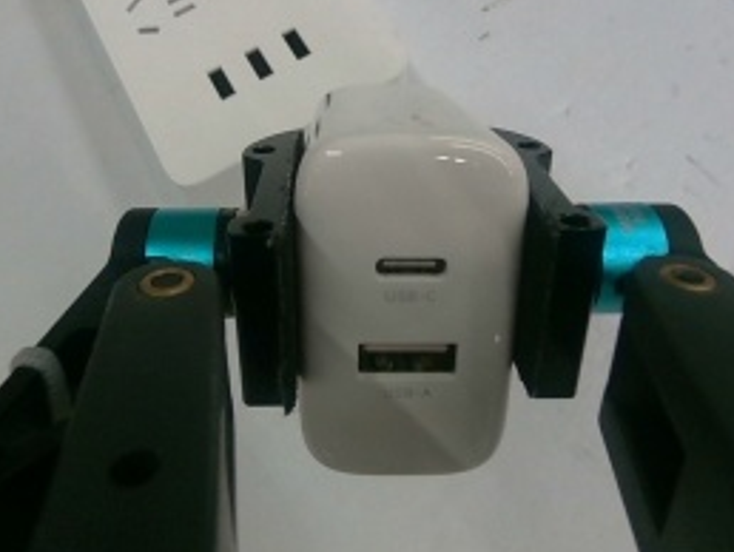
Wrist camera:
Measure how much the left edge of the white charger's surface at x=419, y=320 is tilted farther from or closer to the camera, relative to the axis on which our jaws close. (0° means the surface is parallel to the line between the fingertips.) Farther by 3°.
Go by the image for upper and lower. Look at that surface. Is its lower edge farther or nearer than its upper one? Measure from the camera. Farther.
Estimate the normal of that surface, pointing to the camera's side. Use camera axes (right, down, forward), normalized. [0.00, 0.39, -0.92]
